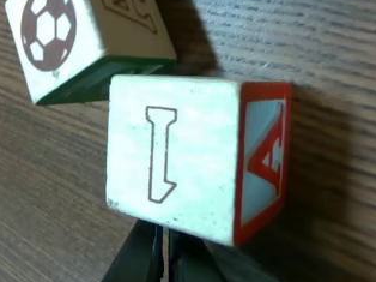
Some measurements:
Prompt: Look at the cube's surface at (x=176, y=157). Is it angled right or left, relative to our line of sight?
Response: left

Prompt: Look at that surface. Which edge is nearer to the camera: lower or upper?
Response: the upper edge

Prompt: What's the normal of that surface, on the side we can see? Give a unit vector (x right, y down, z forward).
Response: [-0.49, 0.13, -0.86]

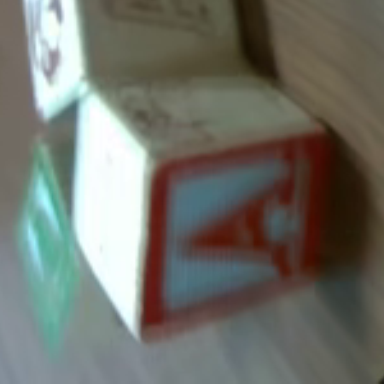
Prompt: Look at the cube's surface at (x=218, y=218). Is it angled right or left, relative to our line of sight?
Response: right

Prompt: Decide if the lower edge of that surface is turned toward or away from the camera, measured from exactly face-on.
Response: away from the camera

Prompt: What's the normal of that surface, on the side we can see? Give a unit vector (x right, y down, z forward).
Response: [0.30, 0.41, -0.86]

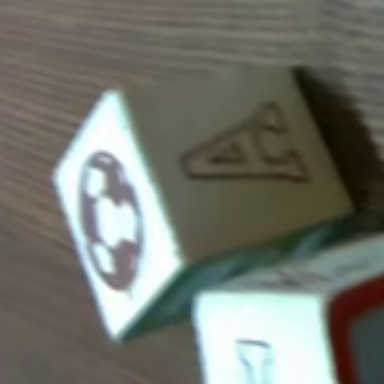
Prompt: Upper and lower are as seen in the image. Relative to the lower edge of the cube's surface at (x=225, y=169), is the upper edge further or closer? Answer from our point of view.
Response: further

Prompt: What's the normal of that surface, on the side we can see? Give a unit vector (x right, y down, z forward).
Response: [0.28, -0.45, -0.85]

